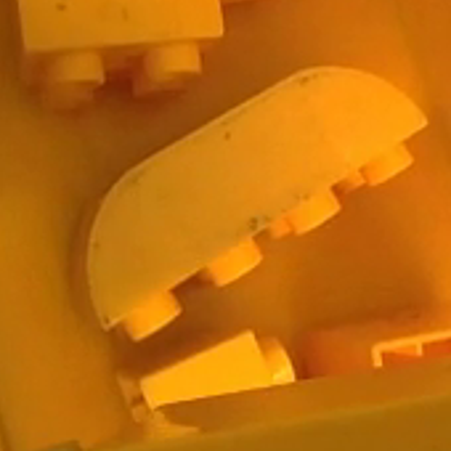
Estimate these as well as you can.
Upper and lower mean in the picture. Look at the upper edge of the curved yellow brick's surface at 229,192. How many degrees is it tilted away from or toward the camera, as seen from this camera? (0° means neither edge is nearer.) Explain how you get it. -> Normal (right, down, forward): (0.22, -0.05, -0.98)
Result: 4° away.
